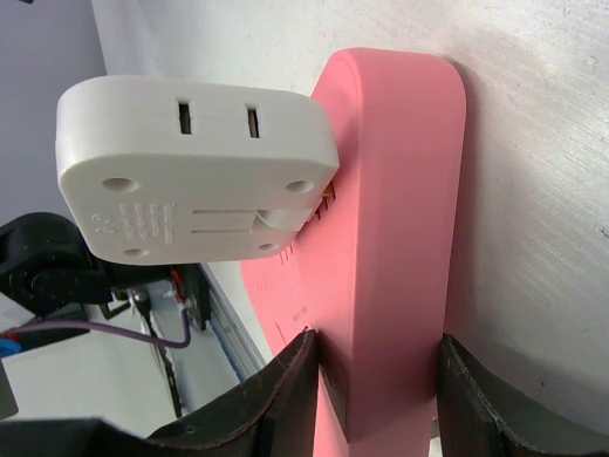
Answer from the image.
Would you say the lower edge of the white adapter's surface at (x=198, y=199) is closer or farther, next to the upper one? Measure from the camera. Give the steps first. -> Normal (right, down, forward): x=0.16, y=0.91, z=-0.39
Result: Farther
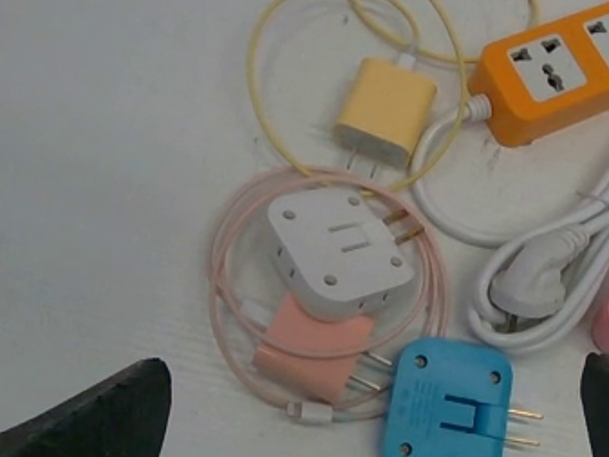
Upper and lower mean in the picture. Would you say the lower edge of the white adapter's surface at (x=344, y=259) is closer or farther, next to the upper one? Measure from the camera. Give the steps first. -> Normal (right, down, forward): x=0.20, y=-0.65, z=-0.74
Result: Closer
